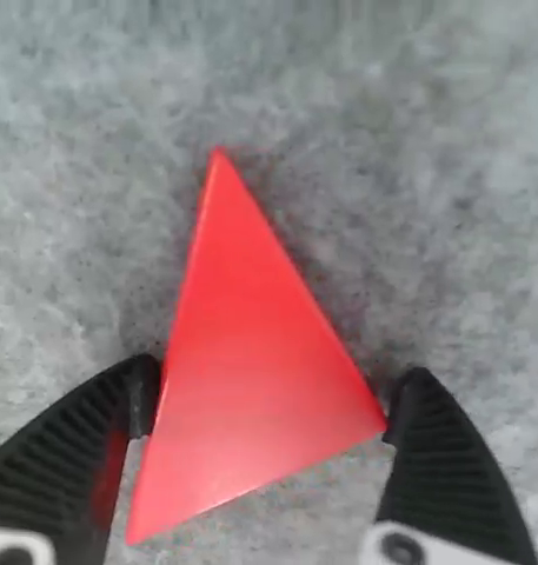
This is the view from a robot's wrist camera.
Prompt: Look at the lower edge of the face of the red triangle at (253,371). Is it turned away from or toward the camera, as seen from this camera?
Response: Away.

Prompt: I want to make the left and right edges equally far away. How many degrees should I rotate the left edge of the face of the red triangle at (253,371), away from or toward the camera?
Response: Turn it 6° away from the camera.

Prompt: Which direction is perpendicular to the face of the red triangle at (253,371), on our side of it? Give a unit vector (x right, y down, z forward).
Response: [0.12, 0.38, -0.92]

